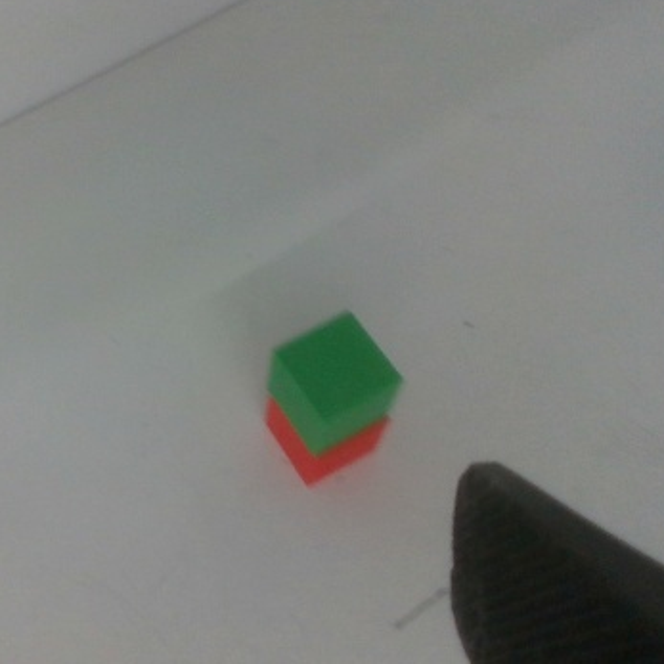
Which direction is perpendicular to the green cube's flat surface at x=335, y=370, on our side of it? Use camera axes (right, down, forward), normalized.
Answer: [0.09, -0.21, -0.97]
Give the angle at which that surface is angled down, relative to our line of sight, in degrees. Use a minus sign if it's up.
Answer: -10
